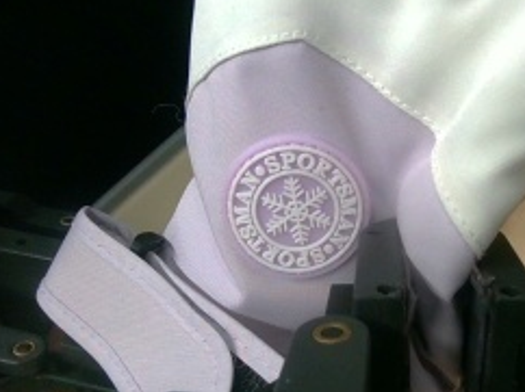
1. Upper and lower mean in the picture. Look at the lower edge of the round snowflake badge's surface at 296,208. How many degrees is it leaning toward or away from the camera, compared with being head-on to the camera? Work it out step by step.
Normal (right, down, forward): [-0.26, 0.19, -0.95]
Result: away by 13°
